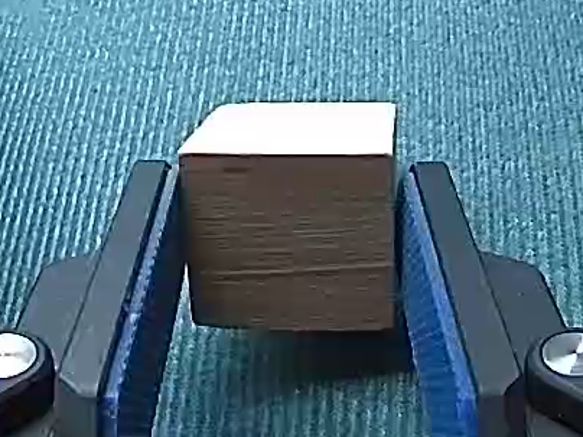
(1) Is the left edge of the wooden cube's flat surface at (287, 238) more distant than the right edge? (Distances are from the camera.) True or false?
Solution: True
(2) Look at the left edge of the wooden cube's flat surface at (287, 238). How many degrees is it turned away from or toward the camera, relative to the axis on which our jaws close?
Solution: Away from the camera by 7 degrees
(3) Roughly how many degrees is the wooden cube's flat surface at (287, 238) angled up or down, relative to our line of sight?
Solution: Down by 27 degrees
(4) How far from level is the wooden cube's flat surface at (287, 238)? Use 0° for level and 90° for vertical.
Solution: 51 degrees
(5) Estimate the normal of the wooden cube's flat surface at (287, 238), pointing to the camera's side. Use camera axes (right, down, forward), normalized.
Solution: [-0.13, 0.43, -0.90]
